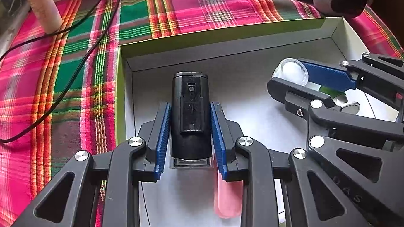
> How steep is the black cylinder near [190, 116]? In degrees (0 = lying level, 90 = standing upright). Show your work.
Ends: upper [189, 72]; lower [191, 159]
Axis, lower to upper (right, down, forward): x=-0.05, y=-0.94, z=0.33
Up: x=0.04, y=-0.36, z=-0.93
Result: 1 degree.
